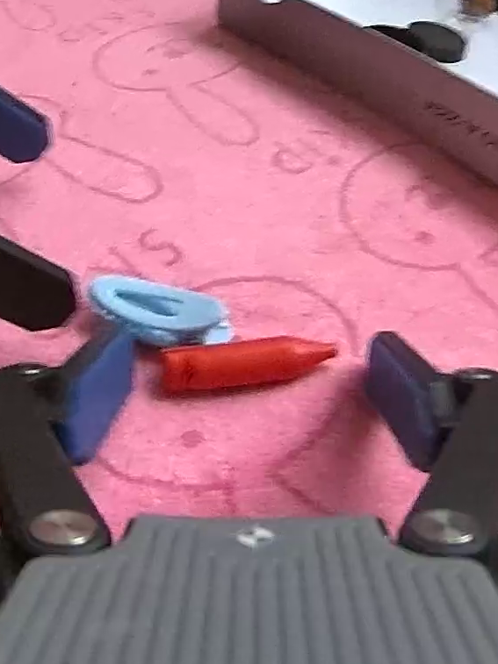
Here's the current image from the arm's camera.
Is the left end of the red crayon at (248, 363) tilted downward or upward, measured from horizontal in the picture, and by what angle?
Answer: 9 degrees downward
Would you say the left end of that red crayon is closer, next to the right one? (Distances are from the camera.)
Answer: Yes
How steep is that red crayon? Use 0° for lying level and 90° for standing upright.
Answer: 0 degrees
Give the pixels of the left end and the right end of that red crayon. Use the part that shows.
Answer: (159, 376) and (337, 349)
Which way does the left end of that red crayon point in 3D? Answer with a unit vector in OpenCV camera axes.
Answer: x=-0.97, y=0.14, z=-0.19
